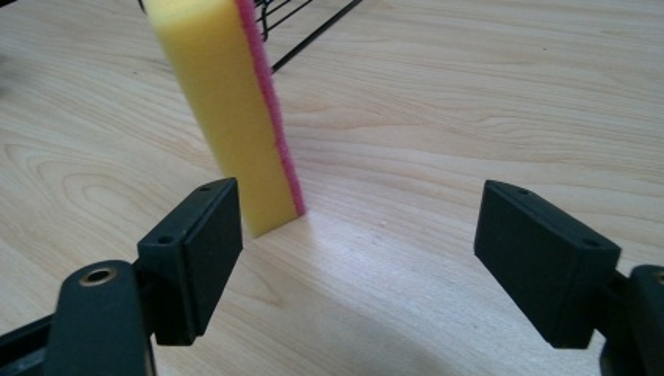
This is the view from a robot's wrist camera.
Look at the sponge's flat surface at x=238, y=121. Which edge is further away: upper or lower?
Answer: Lower.
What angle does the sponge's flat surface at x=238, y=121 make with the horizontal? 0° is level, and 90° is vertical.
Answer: 90 deg.
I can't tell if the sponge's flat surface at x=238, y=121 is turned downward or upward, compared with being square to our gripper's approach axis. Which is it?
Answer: Down.
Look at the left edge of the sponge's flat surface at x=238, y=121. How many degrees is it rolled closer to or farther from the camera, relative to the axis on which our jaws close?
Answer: 26 deg closer.
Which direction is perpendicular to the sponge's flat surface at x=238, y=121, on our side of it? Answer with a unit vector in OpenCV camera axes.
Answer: (0.44, 0.66, -0.61)
